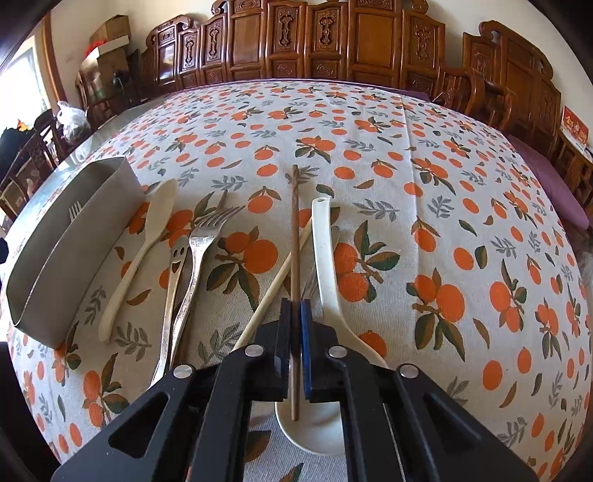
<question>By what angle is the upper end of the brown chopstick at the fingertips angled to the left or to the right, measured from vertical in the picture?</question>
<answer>0 degrees</answer>
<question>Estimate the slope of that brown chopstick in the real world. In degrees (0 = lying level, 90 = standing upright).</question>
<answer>5 degrees</answer>
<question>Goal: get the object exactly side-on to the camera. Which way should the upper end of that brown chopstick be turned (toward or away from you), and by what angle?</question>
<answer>Turn it toward me by 43 degrees</answer>
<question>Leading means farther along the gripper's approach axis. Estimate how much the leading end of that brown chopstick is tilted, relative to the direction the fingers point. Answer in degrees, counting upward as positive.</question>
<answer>34</answer>
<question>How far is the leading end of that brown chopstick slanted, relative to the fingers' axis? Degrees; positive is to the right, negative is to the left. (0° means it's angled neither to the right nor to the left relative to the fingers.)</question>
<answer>0</answer>
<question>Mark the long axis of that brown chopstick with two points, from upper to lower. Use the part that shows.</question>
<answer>(294, 164) and (296, 421)</answer>
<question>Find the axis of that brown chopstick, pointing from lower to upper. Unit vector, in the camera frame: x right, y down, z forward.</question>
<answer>(-0.01, -0.73, 0.69)</answer>
